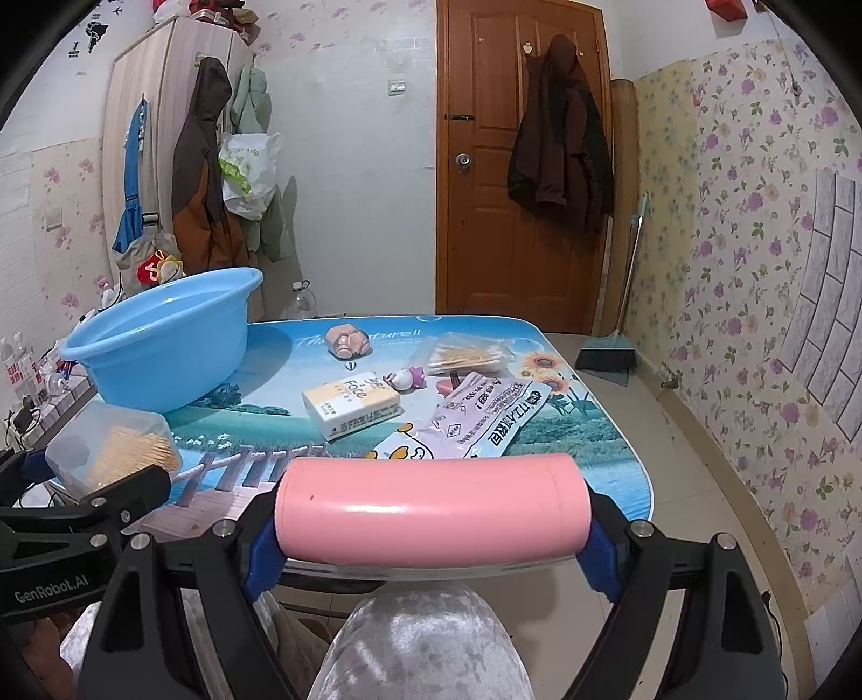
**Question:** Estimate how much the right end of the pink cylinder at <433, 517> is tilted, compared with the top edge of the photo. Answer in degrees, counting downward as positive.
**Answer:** -2

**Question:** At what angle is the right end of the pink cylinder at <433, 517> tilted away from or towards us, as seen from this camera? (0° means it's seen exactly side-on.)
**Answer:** 3 degrees away

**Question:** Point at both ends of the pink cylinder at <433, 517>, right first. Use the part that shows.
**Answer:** <590, 501> and <274, 510>

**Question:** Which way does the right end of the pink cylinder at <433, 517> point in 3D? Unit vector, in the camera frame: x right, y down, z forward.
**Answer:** [1.00, -0.01, 0.04]

